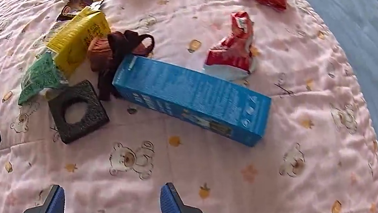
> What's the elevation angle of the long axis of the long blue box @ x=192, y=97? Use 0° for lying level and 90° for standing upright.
1°
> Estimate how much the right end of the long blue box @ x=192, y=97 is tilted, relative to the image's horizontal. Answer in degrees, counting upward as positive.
-20
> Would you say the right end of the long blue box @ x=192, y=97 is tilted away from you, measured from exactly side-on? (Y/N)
N
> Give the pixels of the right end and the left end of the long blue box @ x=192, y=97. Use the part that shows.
x=266, y=127 and x=115, y=72
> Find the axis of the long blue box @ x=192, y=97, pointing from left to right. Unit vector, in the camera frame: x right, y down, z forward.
[0.93, 0.33, -0.17]
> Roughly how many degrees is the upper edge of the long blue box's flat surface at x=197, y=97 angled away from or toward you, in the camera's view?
24° away
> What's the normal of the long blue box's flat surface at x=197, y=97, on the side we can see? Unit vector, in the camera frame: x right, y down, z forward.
[-0.04, -0.38, -0.93]
